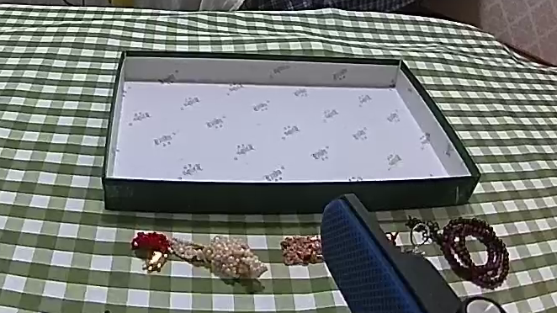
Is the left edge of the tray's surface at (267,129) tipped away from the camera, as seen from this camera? Nope
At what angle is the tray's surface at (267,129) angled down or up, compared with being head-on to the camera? Up by 54 degrees
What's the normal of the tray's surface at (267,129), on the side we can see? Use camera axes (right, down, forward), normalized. [0.17, -0.77, -0.62]
